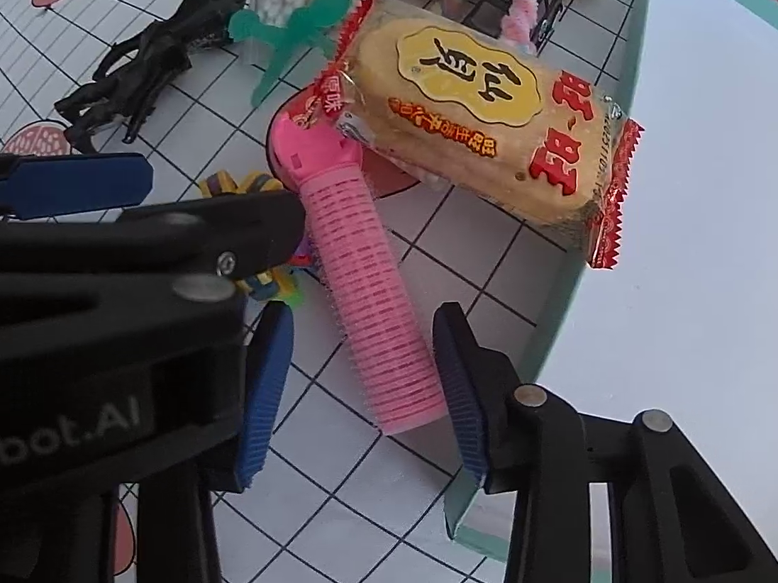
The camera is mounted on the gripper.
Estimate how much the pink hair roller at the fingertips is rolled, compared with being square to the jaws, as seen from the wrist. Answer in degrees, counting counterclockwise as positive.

21

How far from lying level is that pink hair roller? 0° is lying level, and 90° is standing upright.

7 degrees

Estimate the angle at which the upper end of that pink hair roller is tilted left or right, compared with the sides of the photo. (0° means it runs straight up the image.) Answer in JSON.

{"direction": "left", "degrees": 18}

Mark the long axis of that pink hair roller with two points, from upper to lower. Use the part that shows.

(307, 105) and (414, 428)

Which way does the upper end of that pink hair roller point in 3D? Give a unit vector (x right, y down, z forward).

[-0.32, -0.95, 0.04]

